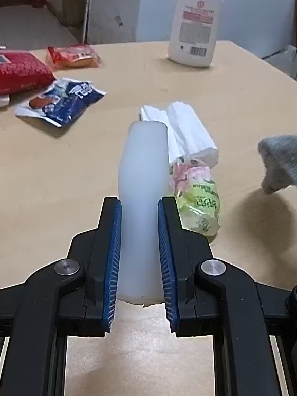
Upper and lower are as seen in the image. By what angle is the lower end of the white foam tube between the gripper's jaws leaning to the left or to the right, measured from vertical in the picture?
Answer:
To the left by 3 deg.
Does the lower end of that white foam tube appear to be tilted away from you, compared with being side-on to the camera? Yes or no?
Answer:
No.
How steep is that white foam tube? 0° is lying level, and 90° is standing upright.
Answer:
17 deg.
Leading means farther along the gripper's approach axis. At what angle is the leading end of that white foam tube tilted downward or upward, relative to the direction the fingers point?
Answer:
Upward by 35 deg.
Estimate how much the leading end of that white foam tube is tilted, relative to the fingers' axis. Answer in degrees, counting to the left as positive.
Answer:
-4
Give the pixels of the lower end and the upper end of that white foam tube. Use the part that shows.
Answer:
[136, 304] and [145, 121]
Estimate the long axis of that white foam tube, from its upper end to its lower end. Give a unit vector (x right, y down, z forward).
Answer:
x=-0.03, y=0.90, z=-0.44
